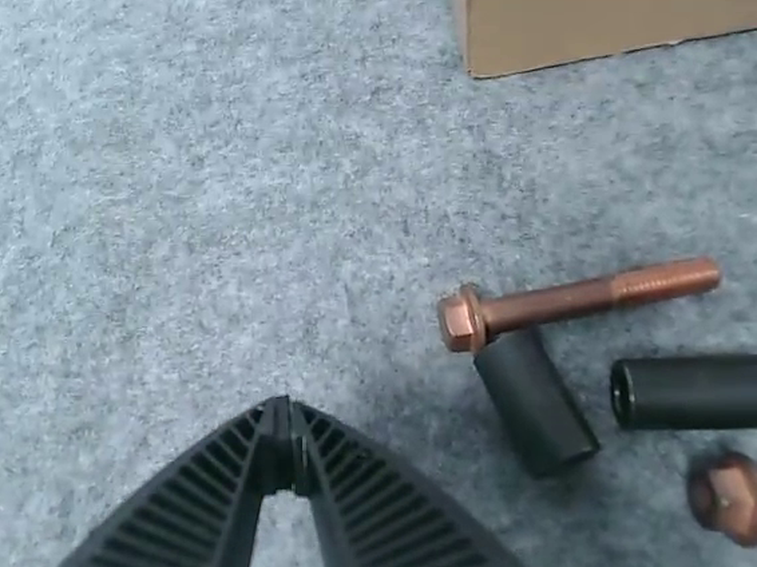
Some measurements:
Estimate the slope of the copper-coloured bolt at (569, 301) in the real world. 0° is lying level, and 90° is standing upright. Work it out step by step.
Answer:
Ends: right (719, 269); left (440, 327)
Axis, left to right (right, down, forward): (0.97, -0.20, 0.09)
Up: (-0.13, -0.47, -0.87)
Result: 6 degrees
